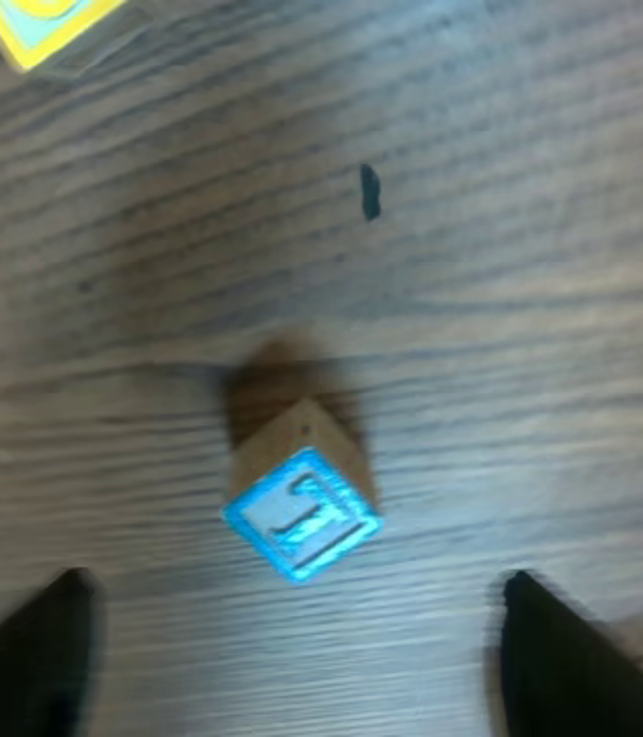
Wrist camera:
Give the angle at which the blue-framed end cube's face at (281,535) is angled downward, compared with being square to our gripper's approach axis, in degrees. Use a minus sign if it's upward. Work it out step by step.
Normal (right, down, forward): [0.01, 0.35, -0.94]
Fingers: [-0.04, -0.44, 0.90]
Result: -5
